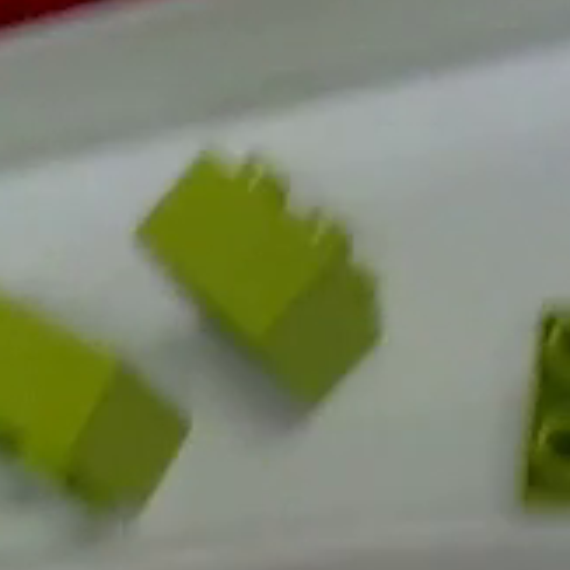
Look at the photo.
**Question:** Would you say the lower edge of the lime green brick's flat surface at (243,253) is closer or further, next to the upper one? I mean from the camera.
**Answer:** Closer.

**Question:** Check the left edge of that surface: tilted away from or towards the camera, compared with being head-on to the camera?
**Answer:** Away.

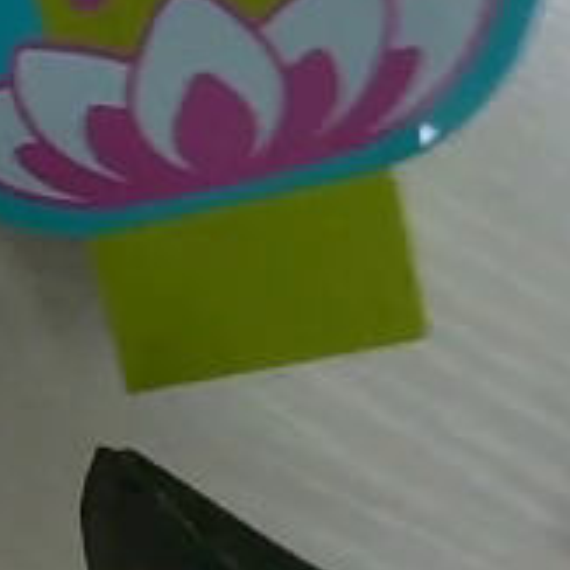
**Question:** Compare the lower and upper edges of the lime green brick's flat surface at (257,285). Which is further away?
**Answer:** Lower.

